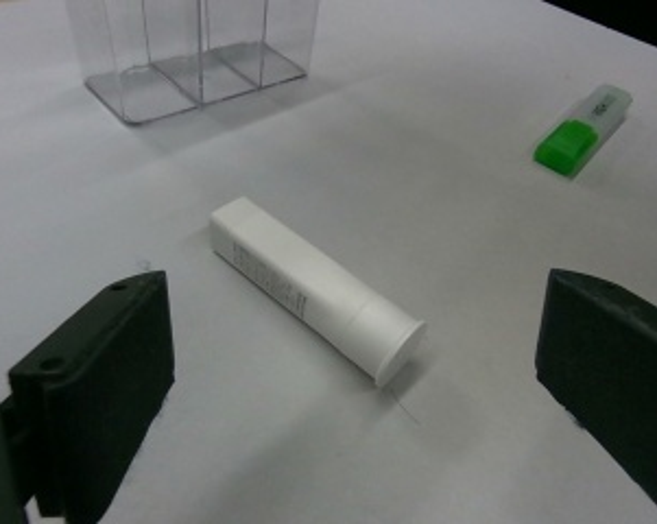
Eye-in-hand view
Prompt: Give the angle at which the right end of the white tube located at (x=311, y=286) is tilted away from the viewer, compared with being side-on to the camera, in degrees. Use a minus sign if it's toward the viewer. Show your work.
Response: Ends: right (x=409, y=362); left (x=213, y=212)
Axis, left to right (right, down, forward): [0.75, 0.54, -0.37]
Result: -23

